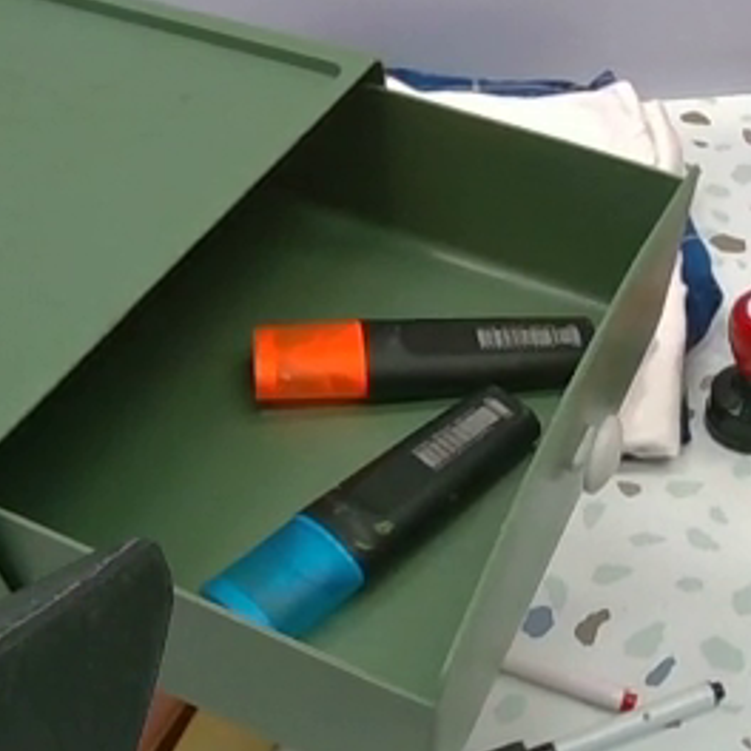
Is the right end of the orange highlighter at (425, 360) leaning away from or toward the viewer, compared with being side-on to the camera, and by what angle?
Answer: 8° away from the viewer
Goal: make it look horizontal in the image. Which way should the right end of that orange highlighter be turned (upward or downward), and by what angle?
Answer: Turn it 3° downward
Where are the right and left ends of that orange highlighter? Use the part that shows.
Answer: (594, 352) and (252, 369)
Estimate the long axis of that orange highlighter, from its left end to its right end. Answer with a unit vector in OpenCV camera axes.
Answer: x=0.99, y=-0.05, z=0.09
